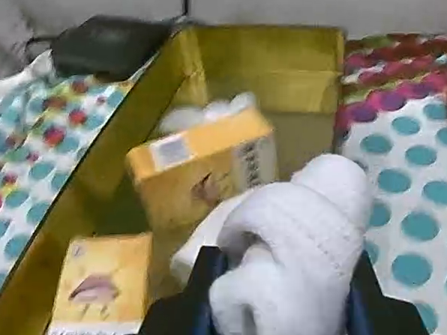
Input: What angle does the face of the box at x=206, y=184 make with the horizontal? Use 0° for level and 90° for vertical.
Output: 87°
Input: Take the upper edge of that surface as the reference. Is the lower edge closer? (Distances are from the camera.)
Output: no
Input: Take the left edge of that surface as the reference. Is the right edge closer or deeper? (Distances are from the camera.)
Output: deeper
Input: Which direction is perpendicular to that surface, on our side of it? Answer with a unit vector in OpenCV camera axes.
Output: (0.34, 0.55, -0.76)
